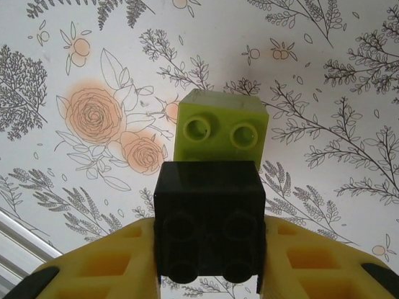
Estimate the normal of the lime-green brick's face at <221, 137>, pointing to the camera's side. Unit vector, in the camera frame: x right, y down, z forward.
x=-0.10, y=0.40, z=-0.91
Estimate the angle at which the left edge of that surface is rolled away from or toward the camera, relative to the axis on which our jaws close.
5 degrees away from the camera
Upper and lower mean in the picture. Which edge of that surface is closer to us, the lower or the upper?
The upper edge
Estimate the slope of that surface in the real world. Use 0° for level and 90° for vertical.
3 degrees
